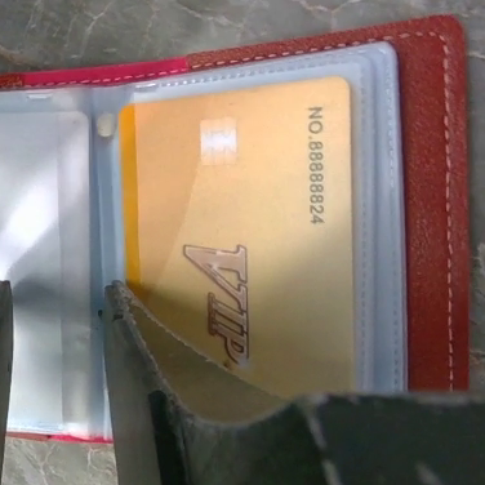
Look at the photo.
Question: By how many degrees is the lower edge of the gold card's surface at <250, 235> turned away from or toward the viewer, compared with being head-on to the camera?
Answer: Away by 4 degrees

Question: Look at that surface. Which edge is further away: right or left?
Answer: Left

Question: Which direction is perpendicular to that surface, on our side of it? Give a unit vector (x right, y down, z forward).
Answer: [-0.19, 0.08, -0.98]

